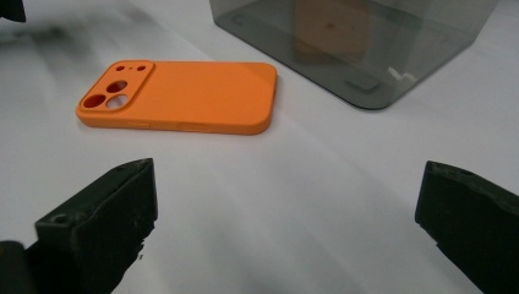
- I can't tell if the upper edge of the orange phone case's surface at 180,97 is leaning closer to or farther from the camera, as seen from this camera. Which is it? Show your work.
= Normal (right, down, forward): x=-0.05, y=-0.63, z=-0.77
Result: Farther
